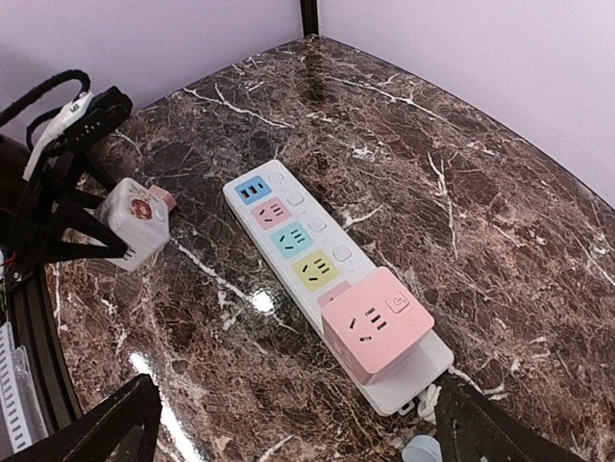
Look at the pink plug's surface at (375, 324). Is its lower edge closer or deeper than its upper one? closer
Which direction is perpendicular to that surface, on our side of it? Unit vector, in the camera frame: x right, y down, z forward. [-0.09, -0.56, -0.82]
